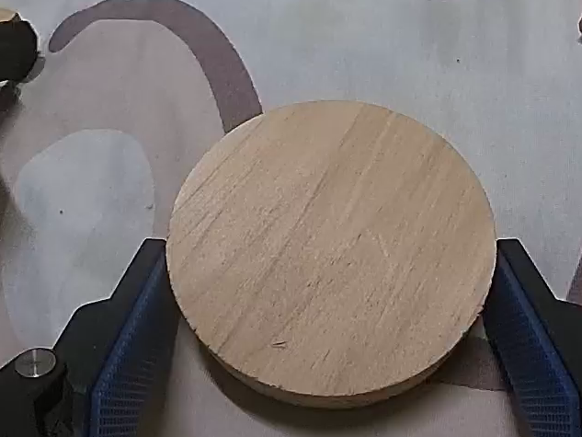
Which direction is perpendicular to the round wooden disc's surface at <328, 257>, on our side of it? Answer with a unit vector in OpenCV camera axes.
[-0.09, -0.46, -0.89]
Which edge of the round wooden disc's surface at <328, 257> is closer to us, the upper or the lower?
the lower edge
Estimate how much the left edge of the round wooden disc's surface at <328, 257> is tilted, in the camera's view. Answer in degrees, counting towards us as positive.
-2
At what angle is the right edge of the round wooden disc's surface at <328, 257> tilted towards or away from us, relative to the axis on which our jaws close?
towards us by 2 degrees
